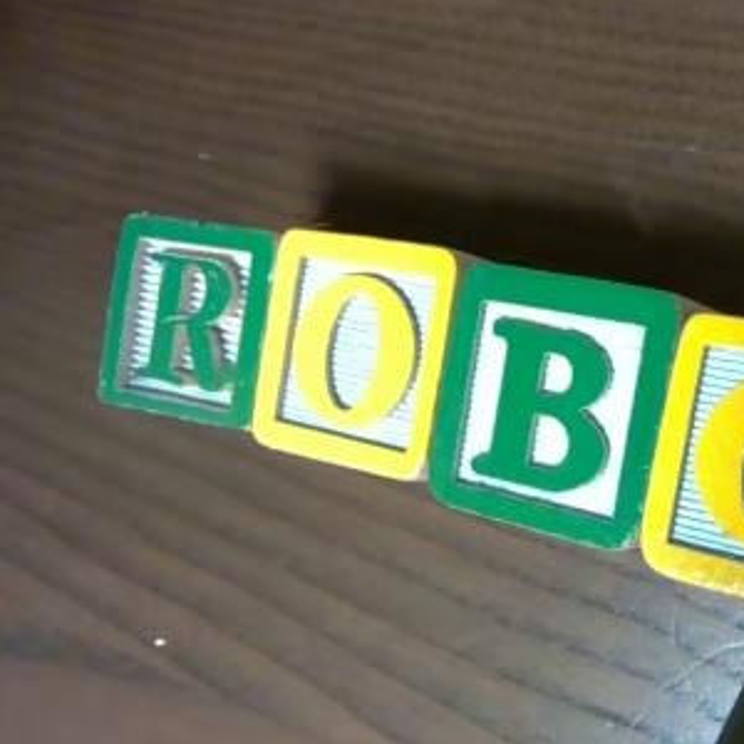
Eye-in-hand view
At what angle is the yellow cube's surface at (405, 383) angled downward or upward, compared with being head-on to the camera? 6° upward
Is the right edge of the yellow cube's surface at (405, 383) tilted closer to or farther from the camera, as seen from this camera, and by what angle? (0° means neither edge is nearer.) 40° closer to the camera
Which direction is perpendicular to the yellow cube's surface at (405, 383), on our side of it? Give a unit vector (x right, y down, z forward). (-0.67, -0.09, -0.74)
